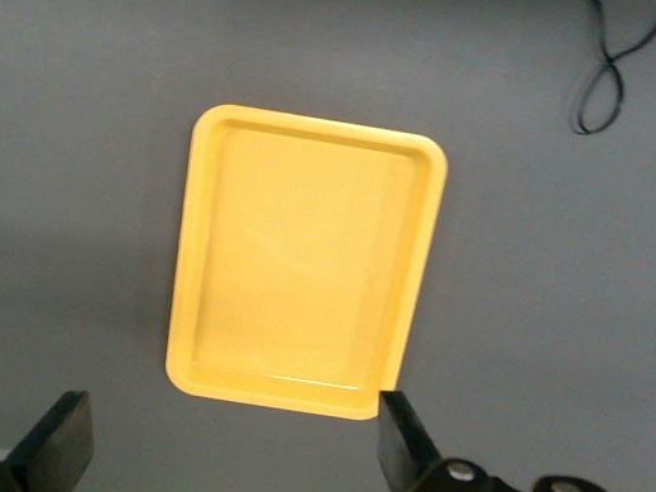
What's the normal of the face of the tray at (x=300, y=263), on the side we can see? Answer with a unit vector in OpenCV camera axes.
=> (0.11, 0.25, -0.96)
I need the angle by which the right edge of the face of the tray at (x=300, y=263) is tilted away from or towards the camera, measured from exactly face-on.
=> 3 degrees away
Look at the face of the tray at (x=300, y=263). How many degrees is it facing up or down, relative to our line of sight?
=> 17 degrees down
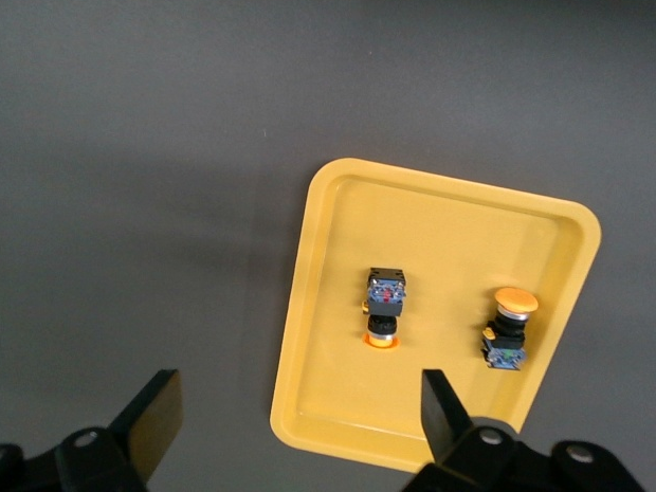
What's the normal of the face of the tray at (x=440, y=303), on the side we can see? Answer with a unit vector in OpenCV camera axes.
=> (-0.07, 0.34, -0.94)
